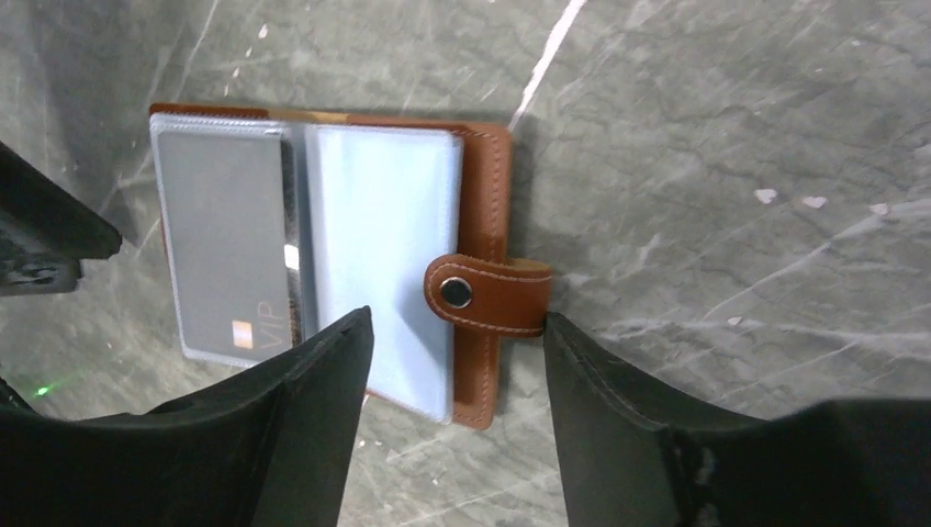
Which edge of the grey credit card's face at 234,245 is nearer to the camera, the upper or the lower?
Upper

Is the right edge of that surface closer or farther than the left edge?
Closer

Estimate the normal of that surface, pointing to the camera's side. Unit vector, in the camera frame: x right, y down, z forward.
[-0.22, 0.30, -0.93]

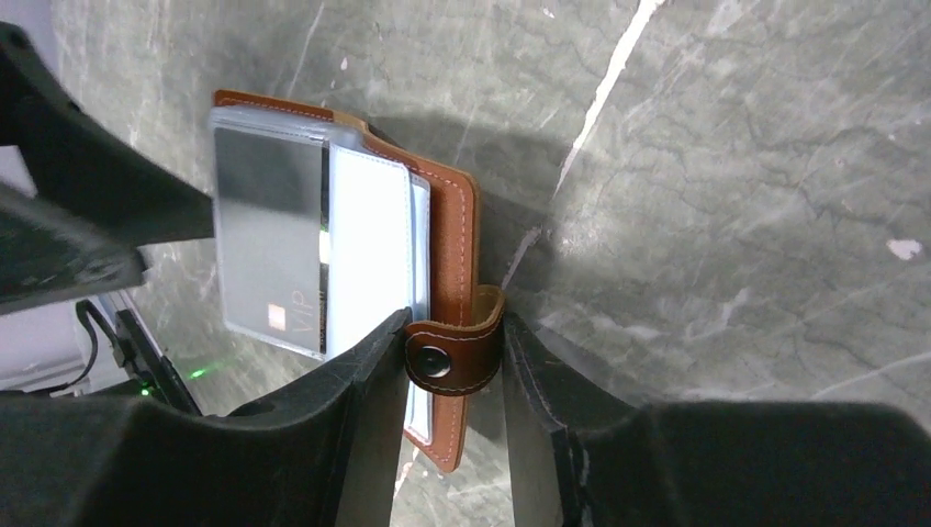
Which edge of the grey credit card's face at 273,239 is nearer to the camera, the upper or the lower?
Upper

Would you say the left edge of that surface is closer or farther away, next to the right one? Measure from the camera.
Farther away

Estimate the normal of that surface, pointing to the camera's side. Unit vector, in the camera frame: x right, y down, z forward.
[-0.47, 0.29, -0.83]

